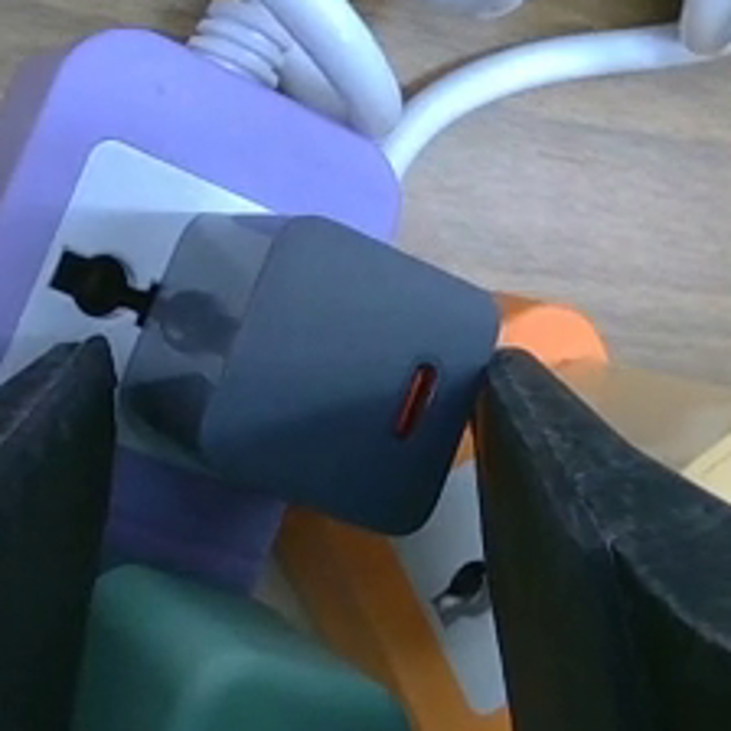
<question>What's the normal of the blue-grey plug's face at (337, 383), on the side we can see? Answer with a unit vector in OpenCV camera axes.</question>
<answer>[0.40, 0.17, -0.90]</answer>
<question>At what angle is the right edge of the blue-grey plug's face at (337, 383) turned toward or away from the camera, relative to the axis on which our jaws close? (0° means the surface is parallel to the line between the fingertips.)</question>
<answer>away by 23 deg</answer>
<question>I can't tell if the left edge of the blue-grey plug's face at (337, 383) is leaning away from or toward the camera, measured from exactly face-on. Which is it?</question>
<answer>toward</answer>
